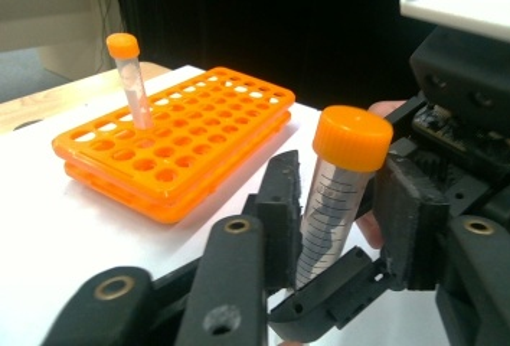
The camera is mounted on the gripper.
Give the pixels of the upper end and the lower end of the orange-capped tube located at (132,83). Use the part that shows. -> (119,34) and (144,128)
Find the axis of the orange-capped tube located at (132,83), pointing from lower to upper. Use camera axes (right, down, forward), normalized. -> x=0.06, y=-0.66, z=-0.75
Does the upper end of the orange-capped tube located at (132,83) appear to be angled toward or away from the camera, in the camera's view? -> Toward.
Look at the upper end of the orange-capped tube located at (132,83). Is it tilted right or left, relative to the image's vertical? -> Left.
